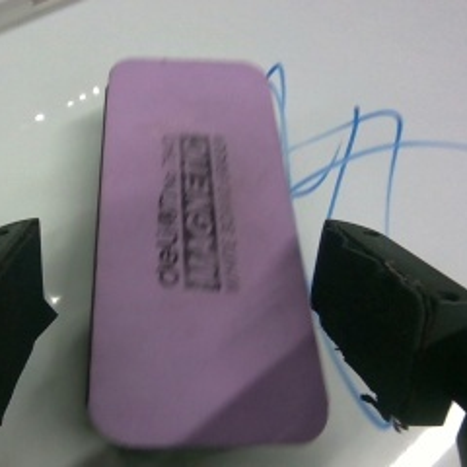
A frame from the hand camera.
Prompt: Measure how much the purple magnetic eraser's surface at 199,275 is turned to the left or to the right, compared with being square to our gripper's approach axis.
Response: 4° to the right

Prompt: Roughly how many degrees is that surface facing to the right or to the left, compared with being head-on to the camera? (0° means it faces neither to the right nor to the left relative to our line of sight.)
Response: 11° to the right

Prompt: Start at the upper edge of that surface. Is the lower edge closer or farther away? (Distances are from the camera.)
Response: closer

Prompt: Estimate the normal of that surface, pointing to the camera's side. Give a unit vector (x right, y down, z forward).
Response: [0.24, -0.43, -0.87]

